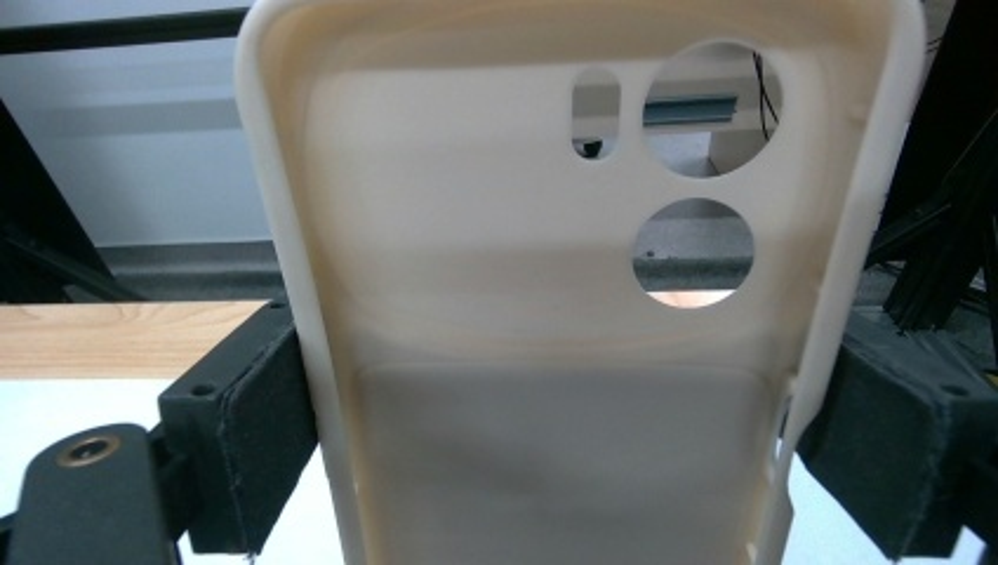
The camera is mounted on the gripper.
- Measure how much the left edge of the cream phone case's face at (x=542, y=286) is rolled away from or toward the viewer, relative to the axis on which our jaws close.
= 2 degrees away
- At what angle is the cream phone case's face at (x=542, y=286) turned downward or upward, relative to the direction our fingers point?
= 4 degrees down
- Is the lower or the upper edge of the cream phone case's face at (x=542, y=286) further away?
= Lower
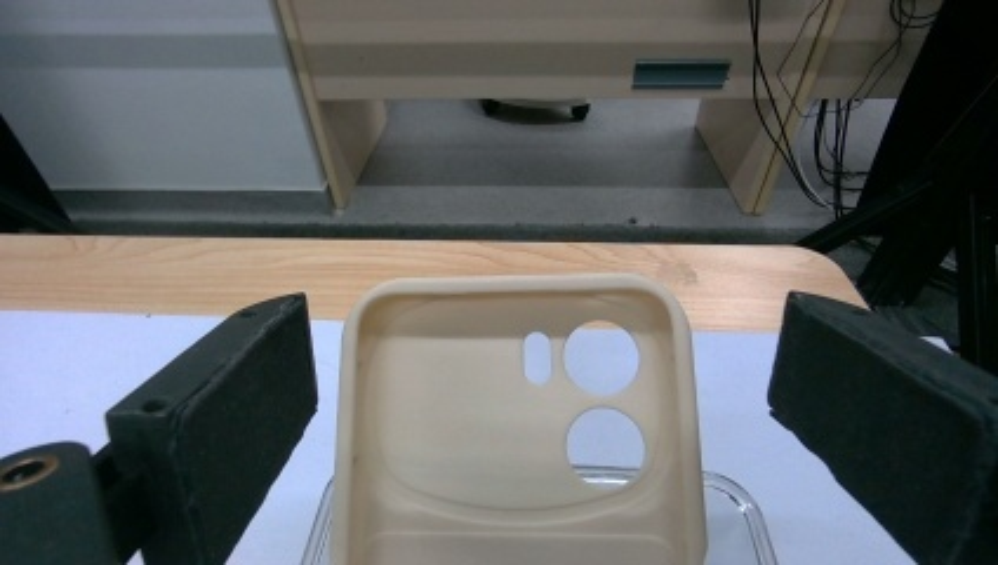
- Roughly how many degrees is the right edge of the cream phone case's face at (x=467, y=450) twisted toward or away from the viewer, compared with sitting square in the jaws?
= 2 degrees toward
